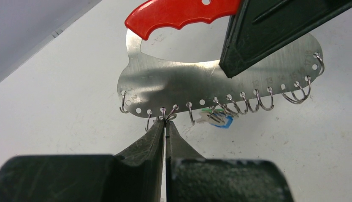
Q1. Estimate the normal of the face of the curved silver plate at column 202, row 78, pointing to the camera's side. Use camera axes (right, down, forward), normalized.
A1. x=0.02, y=0.12, z=-0.99

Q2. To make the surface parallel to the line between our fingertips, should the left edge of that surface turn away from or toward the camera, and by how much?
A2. Turn it away from the camera by 1°

